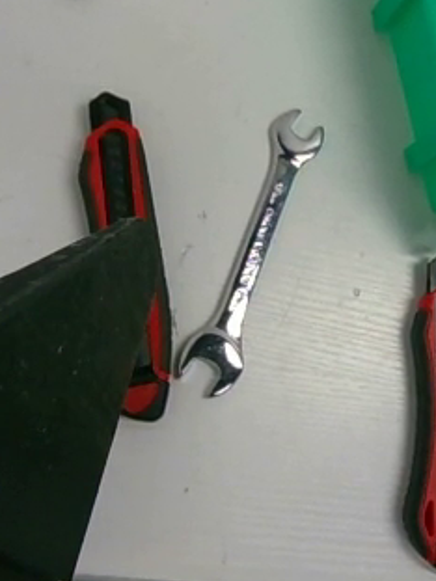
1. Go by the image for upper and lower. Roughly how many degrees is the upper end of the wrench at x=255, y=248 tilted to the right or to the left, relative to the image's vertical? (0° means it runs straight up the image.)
Right by 20 deg
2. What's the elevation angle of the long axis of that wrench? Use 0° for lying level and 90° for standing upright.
0 deg
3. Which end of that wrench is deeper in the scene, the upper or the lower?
Upper
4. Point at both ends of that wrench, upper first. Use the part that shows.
x=303, y=112 and x=203, y=393
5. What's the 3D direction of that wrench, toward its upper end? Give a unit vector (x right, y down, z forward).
[0.32, -0.94, 0.12]
